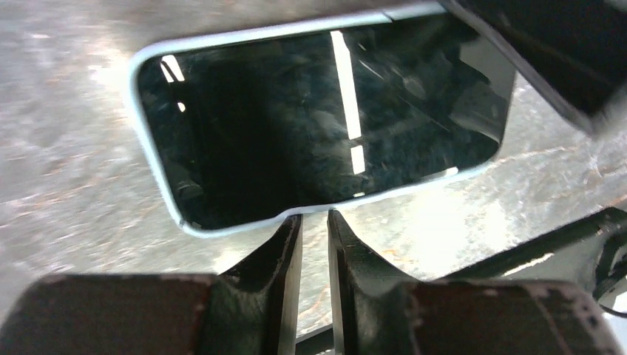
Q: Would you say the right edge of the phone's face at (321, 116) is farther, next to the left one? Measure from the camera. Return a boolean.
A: True
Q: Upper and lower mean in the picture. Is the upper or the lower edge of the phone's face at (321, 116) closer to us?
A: Upper.
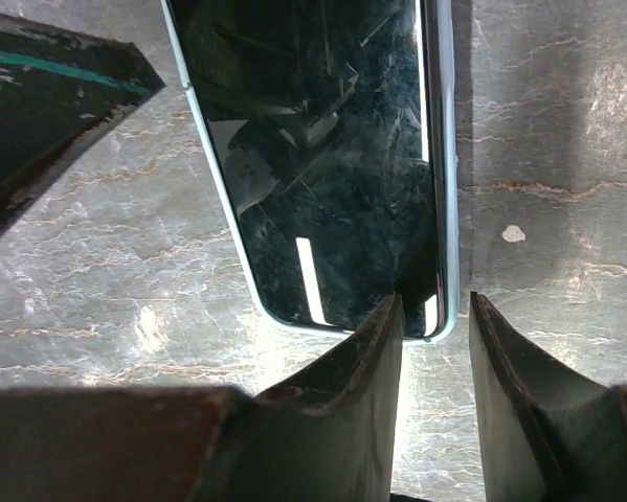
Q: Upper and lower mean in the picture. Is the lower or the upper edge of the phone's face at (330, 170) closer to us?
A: Upper.
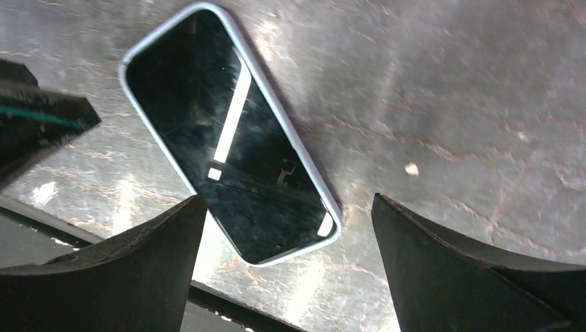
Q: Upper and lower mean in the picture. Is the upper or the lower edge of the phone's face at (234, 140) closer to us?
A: Upper.
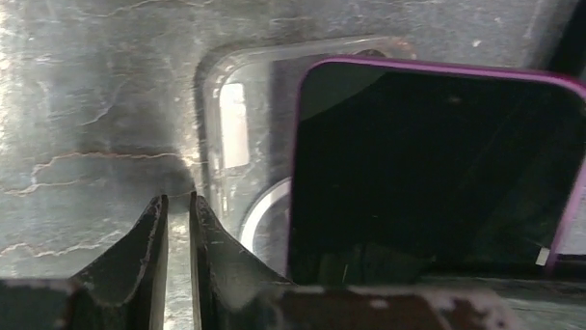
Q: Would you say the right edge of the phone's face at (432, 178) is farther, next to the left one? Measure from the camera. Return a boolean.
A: False
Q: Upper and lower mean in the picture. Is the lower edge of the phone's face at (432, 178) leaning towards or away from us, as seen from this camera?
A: Away.
